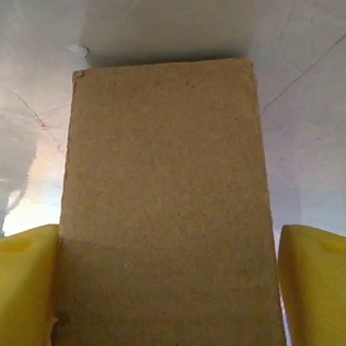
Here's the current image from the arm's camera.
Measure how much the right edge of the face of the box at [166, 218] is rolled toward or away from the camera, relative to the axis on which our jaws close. 8° toward
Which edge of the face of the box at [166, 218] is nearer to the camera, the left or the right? right
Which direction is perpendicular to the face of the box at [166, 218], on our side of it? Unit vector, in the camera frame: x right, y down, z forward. (-0.13, -0.20, -0.97)
